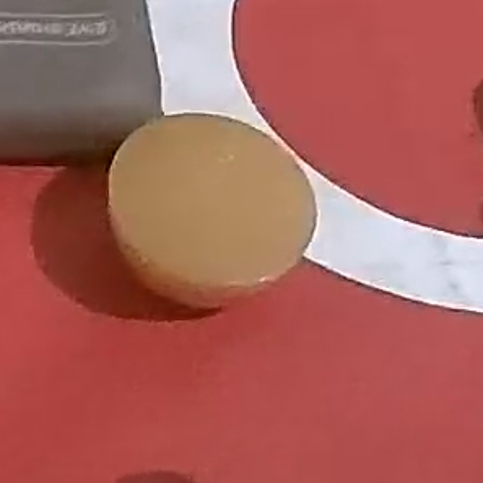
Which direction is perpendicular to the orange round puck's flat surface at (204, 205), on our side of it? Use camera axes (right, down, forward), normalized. (0.28, -0.46, -0.84)
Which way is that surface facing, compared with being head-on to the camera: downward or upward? Upward.
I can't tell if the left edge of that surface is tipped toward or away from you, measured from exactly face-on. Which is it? Toward me.
